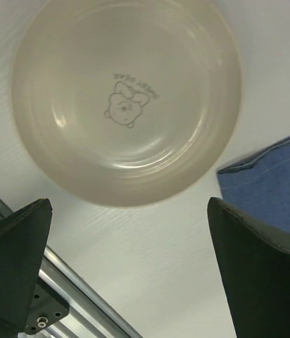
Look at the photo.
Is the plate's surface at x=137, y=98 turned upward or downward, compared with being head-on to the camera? Down.
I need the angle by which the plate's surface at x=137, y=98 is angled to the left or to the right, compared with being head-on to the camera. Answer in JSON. {"direction": "right", "degrees": 7}
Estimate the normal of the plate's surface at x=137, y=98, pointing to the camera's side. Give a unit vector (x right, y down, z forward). [0.15, 0.40, -0.91]
